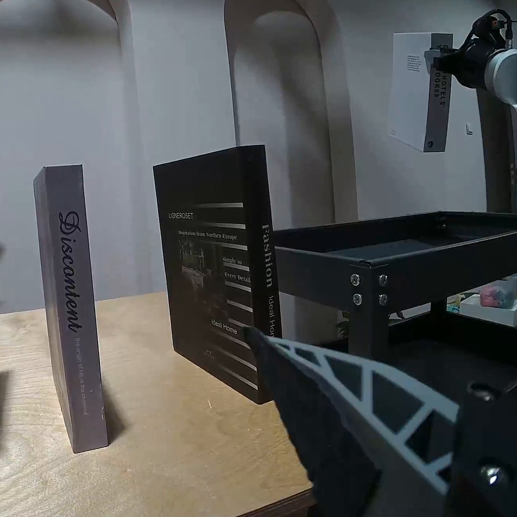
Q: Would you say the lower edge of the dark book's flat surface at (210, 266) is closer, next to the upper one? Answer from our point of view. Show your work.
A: Normal (right, down, forward): [-0.74, 0.18, -0.64]
Result: No
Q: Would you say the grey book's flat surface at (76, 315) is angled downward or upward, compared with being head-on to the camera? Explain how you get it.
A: Normal (right, down, forward): [0.54, 0.13, -0.83]
Result: Down
